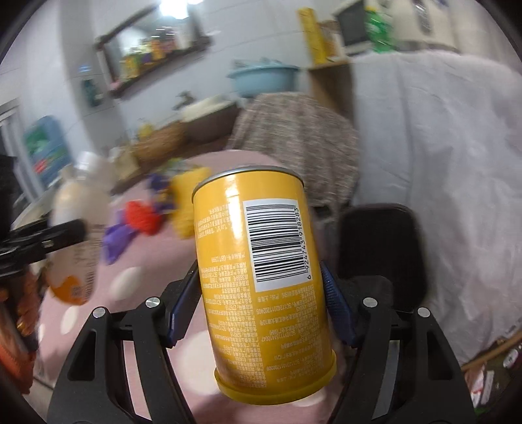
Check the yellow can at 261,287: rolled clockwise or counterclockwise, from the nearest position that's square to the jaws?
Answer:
counterclockwise
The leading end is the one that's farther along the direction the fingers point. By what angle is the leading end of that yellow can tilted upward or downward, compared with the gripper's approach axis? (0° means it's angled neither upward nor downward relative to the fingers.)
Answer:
upward by 58°
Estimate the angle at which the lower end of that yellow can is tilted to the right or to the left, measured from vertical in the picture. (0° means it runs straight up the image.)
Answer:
to the right by 11°
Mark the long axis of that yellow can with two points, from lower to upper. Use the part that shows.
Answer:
285,402 and 240,168
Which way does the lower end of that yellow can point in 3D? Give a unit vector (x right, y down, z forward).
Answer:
(0.18, 0.94, -0.28)
